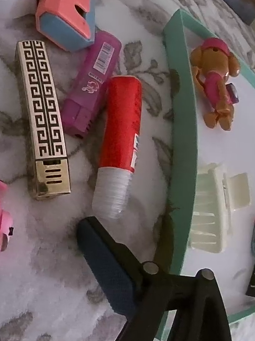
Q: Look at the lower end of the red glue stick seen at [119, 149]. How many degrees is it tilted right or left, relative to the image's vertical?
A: 8° left
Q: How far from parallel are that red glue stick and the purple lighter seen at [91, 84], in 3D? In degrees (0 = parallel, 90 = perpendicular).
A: 21°
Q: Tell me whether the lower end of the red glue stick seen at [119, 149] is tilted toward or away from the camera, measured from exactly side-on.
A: Toward
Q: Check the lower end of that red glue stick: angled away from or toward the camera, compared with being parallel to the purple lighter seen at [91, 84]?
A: Away
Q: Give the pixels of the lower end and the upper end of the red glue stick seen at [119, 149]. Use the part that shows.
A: [104, 222] and [124, 75]
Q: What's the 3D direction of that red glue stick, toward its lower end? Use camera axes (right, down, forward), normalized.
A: (-0.16, 0.98, -0.11)
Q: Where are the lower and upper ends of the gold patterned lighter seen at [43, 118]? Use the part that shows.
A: [53, 197] and [29, 39]
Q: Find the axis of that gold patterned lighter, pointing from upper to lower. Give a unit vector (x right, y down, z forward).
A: (0.15, 0.99, -0.06)
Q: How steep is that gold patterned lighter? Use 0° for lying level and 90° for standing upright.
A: 1°
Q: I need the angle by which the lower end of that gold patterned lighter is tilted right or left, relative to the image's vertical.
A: 9° right
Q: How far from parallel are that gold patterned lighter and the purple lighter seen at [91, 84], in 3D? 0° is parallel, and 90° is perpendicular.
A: 36°
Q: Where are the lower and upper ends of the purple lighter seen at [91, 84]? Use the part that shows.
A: [68, 133] and [112, 34]
